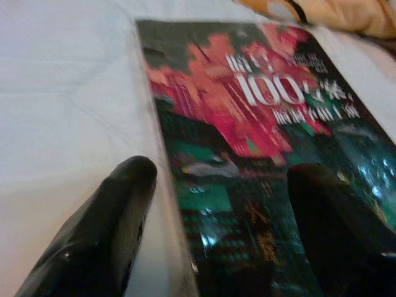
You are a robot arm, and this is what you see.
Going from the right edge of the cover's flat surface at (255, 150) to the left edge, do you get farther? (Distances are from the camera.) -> No
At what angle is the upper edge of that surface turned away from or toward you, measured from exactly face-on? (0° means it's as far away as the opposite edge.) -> 38 degrees away
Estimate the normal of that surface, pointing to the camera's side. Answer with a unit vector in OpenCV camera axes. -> x=0.22, y=-0.57, z=-0.79
